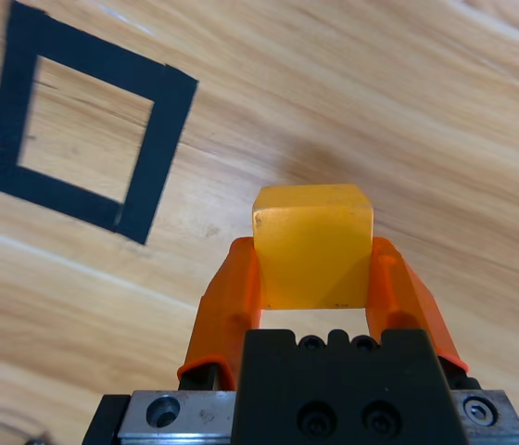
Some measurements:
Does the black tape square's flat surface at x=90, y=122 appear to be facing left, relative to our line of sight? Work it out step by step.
Normal (right, down, forward): [-0.10, 0.26, -0.96]
Result: Yes

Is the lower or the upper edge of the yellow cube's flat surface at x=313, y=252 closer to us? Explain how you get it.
Normal (right, down, forward): [-0.13, 0.36, -0.93]
Result: The upper edge

